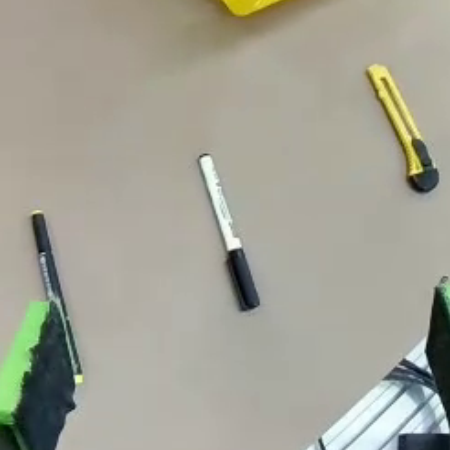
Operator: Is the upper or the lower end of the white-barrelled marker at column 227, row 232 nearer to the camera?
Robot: lower
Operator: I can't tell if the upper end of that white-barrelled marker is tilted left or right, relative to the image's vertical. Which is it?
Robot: left
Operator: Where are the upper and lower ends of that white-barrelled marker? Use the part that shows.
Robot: column 203, row 154 and column 252, row 310
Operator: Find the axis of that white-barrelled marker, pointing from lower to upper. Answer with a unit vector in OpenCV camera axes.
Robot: [-0.28, -0.91, 0.31]
